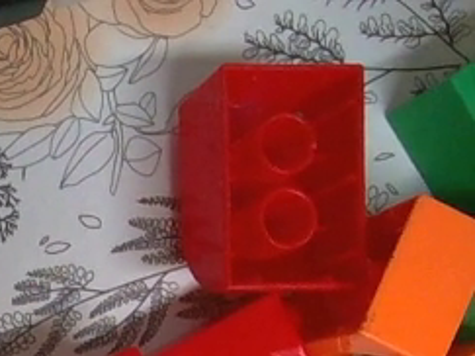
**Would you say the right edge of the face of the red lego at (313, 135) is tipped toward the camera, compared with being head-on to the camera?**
No.

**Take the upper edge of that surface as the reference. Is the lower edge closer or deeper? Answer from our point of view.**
Closer.

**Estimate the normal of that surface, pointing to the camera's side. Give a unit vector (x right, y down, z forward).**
[0.36, -0.30, -0.88]

